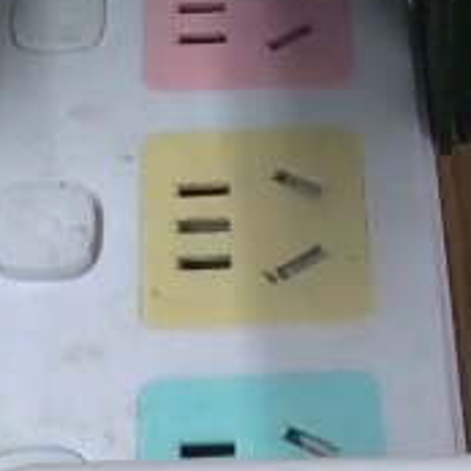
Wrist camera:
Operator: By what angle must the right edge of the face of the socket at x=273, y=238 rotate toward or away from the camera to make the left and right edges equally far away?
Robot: turn it away from the camera by 1 degree
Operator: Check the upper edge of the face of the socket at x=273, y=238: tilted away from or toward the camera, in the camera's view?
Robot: away
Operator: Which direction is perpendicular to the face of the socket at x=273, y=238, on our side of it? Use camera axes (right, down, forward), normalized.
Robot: x=-0.05, y=-0.51, z=-0.86
